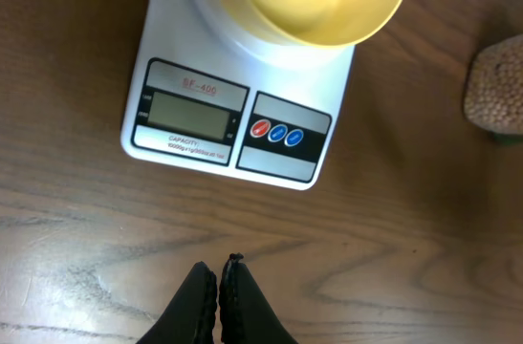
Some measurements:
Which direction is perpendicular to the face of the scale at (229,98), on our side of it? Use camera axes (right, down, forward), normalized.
[0.45, 0.24, -0.86]
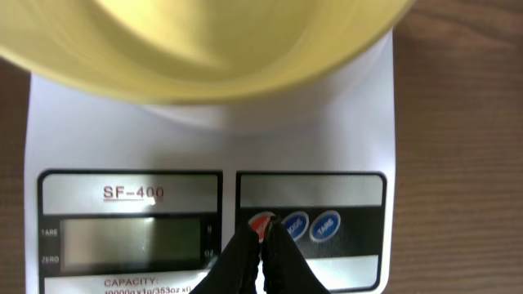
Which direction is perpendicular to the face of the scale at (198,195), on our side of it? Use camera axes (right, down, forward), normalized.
[0.15, 0.03, -0.99]
